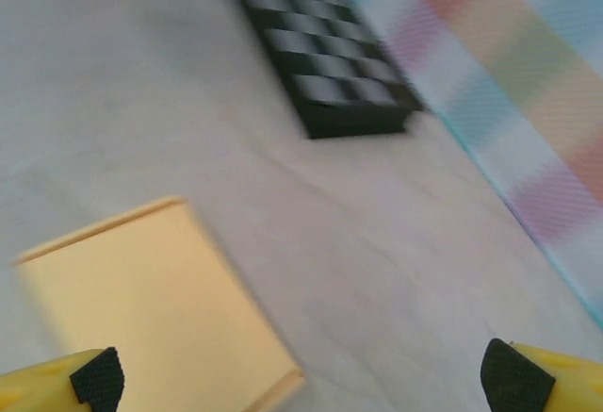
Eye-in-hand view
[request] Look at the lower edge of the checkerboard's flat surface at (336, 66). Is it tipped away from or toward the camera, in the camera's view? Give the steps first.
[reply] Normal (right, down, forward): [0.39, -0.56, -0.73]
Result: toward
